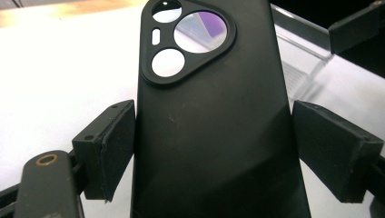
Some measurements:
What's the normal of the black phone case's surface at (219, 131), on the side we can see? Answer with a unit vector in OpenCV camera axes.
(-0.05, -0.33, -0.94)

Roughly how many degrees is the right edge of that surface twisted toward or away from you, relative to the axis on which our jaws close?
3° toward me.

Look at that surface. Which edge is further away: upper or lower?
The upper edge.

